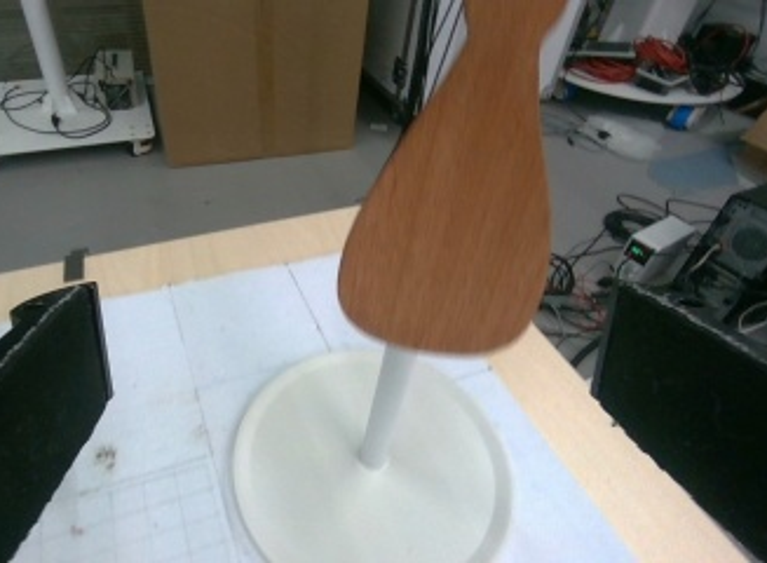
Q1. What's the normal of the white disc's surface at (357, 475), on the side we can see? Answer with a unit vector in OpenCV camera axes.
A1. x=0.14, y=-0.74, z=-0.66

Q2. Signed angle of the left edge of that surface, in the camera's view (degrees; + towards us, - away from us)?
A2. 8

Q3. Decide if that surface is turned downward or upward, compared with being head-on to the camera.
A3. Upward.

